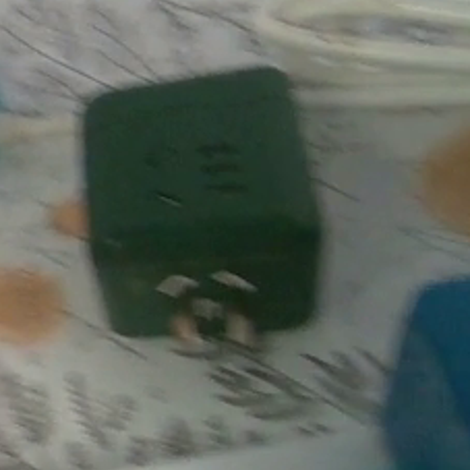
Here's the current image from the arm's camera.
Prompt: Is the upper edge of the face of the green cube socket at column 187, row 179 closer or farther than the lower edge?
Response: farther

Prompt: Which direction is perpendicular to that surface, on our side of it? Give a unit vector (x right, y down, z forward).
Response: (-0.01, -0.52, -0.86)

